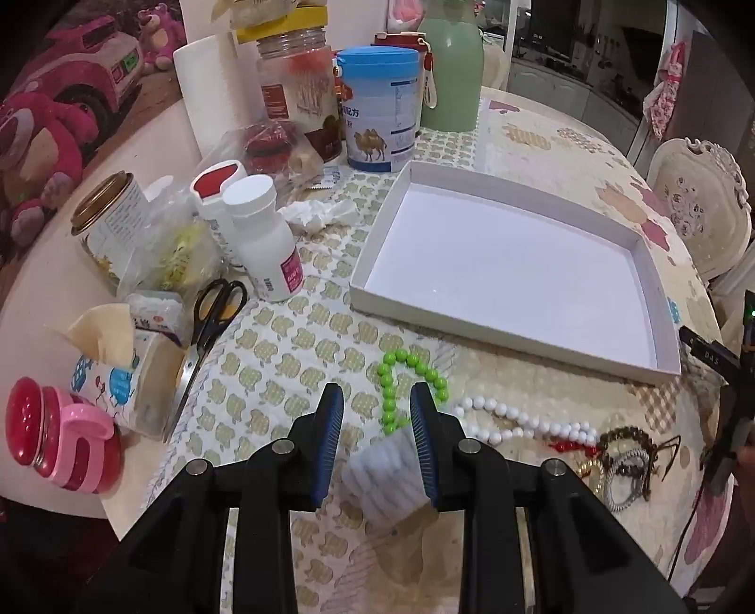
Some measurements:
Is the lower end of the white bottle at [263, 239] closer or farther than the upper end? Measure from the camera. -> farther
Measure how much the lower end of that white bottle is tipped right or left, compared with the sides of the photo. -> 18° right
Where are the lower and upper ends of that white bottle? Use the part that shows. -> [284, 300] and [245, 177]
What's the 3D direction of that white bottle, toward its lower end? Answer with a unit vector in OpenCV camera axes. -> [0.02, 0.66, 0.75]
